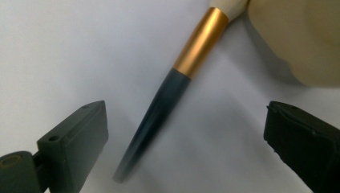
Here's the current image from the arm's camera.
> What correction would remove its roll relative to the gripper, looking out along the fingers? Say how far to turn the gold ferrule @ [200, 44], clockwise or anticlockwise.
turn it 30 degrees anticlockwise
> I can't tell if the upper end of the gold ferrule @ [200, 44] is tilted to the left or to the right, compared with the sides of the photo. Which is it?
to the right
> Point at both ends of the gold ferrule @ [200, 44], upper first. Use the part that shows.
[220, 10] and [182, 73]
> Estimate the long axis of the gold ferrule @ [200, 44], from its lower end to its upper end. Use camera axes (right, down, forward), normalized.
x=0.51, y=-0.85, z=-0.16
